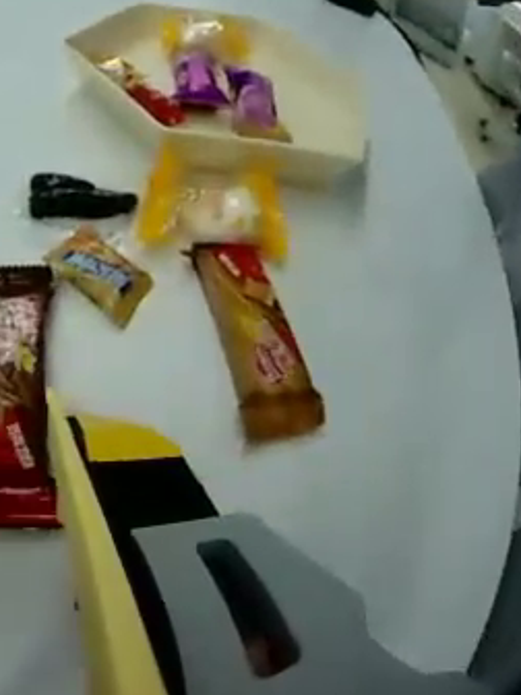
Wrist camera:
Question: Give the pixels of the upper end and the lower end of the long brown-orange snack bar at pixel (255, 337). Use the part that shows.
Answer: (211, 235) and (291, 443)

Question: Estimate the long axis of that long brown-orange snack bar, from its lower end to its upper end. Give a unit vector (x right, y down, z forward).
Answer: x=-0.38, y=-0.88, z=0.29

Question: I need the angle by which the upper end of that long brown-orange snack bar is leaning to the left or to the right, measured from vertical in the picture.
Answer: 21 degrees left.

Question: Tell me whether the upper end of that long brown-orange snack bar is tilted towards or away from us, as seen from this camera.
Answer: Away.

